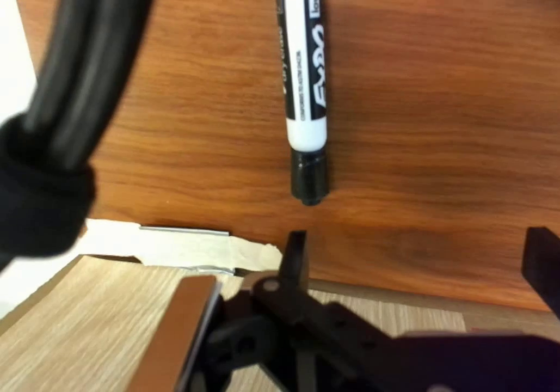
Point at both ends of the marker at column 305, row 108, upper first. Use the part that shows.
column 299, row 0 and column 311, row 205
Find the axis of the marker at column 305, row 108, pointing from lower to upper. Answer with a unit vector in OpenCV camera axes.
x=-0.09, y=-0.86, z=-0.49
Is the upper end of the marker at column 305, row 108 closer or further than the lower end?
closer
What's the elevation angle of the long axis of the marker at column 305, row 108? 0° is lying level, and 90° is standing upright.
3 degrees
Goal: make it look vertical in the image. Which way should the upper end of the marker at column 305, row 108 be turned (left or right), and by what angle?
turn it right by 3 degrees
